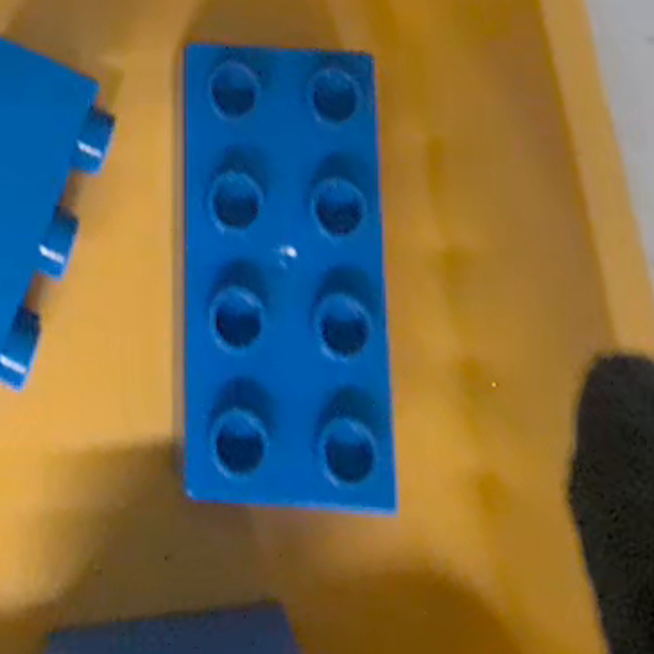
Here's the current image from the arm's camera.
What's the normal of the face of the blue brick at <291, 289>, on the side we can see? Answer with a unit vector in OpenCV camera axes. [0.17, 0.09, -0.98]
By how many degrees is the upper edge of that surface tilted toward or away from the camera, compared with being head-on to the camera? toward by 4°
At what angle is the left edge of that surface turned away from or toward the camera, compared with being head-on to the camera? toward by 8°
